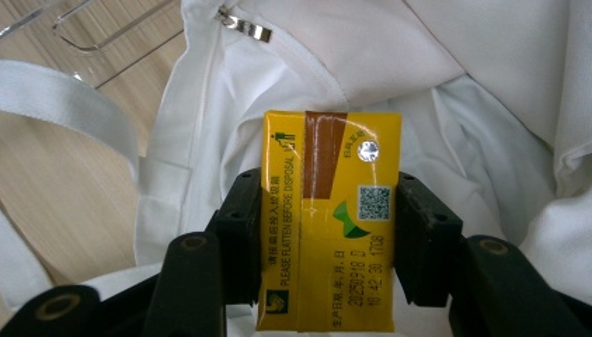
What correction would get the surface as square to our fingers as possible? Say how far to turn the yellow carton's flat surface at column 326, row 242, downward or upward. turn it 18° down
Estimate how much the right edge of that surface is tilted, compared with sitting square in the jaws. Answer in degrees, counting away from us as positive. 1
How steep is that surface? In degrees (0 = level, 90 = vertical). 2°
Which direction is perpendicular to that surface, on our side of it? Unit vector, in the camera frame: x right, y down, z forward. [0.03, -0.02, -1.00]
